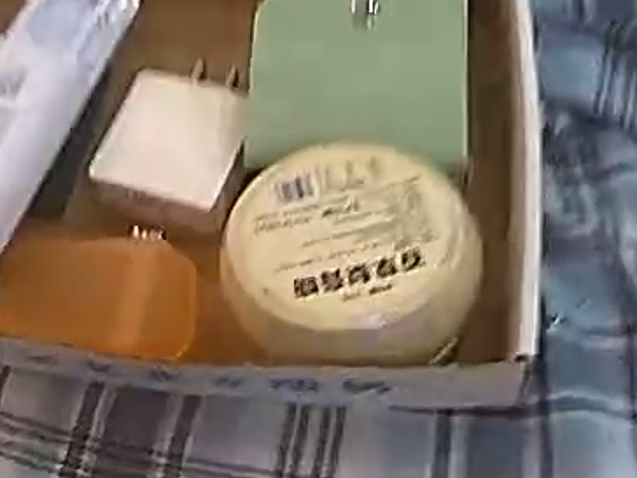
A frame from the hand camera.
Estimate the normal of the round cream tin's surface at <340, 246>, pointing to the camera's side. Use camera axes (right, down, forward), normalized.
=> [-0.09, -0.53, -0.84]
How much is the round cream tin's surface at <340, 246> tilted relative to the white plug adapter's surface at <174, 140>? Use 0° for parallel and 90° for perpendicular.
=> 3°
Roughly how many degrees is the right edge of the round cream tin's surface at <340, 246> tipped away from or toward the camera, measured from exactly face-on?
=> 5° toward
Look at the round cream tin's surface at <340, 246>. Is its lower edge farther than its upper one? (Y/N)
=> N
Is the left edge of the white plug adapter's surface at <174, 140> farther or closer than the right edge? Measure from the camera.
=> farther
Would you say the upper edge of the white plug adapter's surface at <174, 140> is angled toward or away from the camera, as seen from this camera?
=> away
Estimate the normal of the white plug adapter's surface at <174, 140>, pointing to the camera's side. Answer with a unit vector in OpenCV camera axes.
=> [-0.09, -0.48, -0.87]
